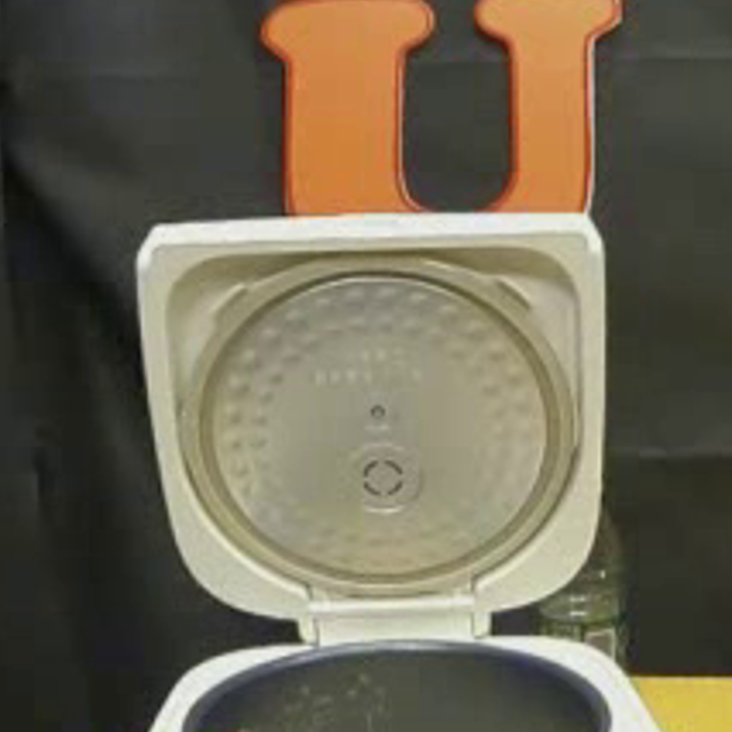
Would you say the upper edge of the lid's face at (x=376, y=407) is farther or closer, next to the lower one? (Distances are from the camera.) Closer.
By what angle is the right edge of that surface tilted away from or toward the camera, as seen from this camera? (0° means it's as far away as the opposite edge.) 4 degrees toward the camera.
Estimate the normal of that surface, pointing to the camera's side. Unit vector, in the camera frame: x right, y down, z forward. [-0.07, 0.38, -0.92]
